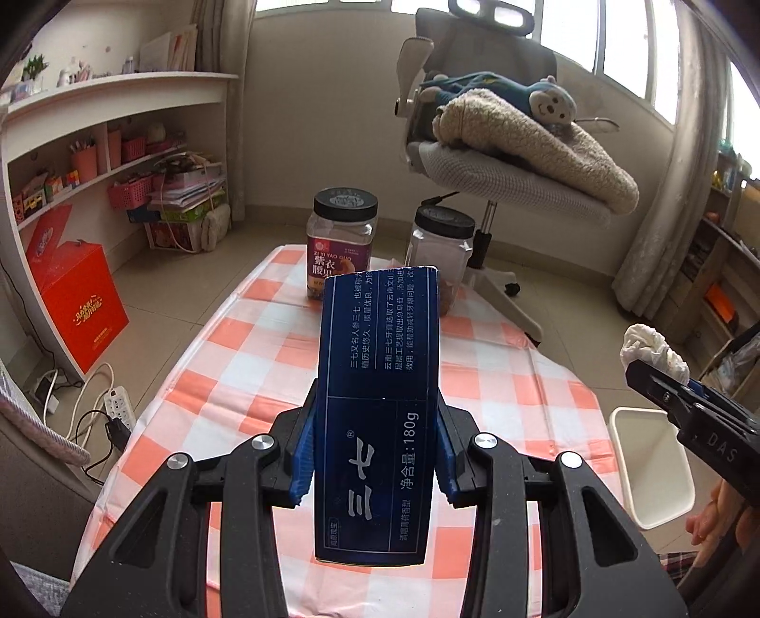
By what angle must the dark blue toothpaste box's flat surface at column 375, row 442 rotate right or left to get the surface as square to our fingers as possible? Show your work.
Normal (right, down, forward): (-0.07, -0.30, -0.95)
Fingers: (-0.03, -0.25, 0.97)
Result: Turn it right by 7°.

